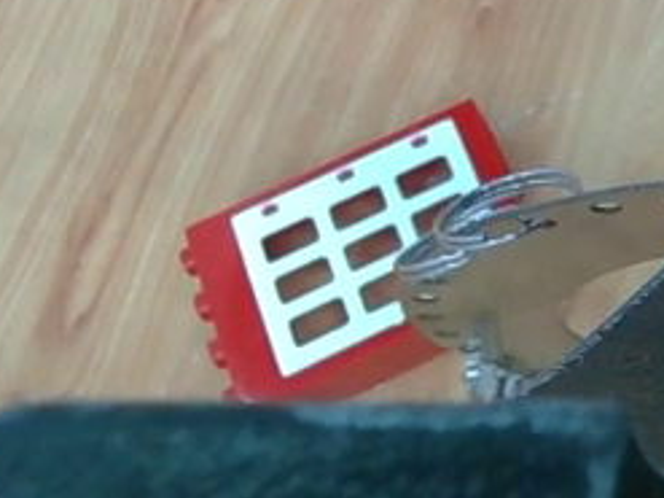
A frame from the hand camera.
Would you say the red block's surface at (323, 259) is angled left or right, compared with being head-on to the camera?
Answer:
Left.
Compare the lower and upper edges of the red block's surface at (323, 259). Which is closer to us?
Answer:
Lower.
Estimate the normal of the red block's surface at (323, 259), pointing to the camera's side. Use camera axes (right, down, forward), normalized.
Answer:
x=-0.33, y=-0.29, z=-0.90
